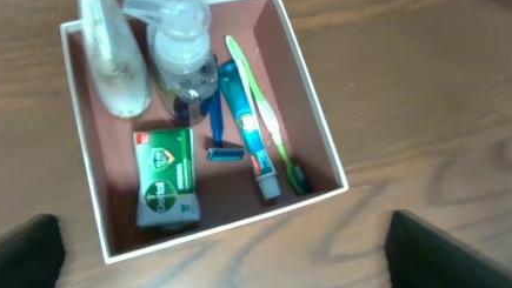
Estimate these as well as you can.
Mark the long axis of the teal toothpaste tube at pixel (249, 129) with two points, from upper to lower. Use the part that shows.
(225, 63) and (274, 198)
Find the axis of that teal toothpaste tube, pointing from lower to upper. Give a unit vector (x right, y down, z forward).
x=-0.33, y=-0.94, z=0.12
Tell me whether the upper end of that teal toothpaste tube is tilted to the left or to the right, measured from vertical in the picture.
Left
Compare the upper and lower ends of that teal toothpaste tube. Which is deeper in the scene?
Upper
